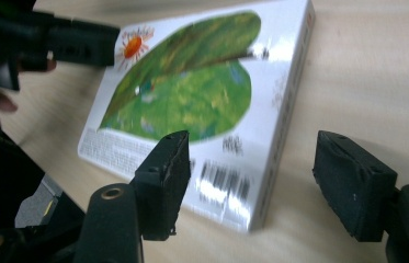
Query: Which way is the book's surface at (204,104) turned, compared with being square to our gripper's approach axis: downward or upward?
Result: Up
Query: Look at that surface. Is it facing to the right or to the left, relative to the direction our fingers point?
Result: Left
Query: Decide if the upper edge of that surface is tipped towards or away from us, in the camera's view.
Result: Away
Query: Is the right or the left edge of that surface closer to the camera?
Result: Right
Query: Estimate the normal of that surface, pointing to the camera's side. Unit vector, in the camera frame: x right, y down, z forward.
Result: x=-0.59, y=-0.25, z=-0.77
